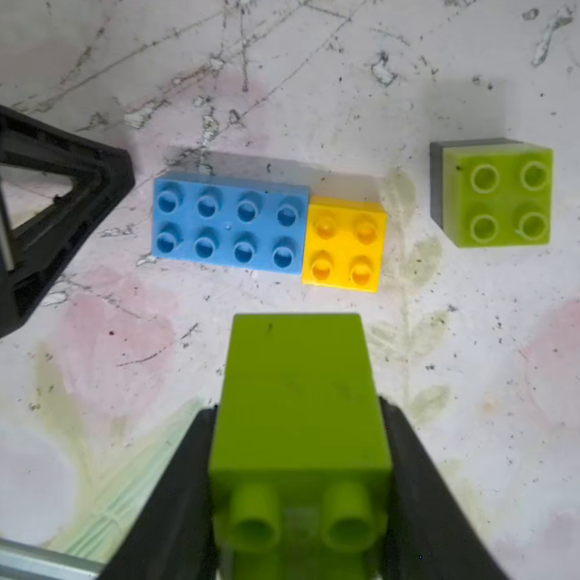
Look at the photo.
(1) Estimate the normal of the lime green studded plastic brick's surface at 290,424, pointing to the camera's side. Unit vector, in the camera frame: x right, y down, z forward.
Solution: (0.01, -0.79, -0.61)
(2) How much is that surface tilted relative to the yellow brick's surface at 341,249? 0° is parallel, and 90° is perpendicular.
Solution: 75 degrees.
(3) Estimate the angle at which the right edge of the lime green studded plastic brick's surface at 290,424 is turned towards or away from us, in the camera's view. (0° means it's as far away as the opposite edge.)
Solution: Away by 1 degree.
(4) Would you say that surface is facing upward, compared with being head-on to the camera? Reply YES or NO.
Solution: YES
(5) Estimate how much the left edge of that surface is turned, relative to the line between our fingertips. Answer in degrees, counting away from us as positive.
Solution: 0
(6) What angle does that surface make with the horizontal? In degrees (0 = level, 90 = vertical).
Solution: 75 degrees.
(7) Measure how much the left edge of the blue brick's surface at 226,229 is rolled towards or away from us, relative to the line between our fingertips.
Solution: Away by 4 degrees.
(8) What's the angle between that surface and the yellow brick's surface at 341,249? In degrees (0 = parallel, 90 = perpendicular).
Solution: 2 degrees.
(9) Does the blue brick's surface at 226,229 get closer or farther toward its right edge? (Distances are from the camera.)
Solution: Closer.
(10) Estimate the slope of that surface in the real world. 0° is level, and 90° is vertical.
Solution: 2 degrees.
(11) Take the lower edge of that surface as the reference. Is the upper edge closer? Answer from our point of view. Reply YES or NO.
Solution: YES
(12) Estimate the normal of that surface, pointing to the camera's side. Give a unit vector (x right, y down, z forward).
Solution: (-0.09, 0.41, -0.91)
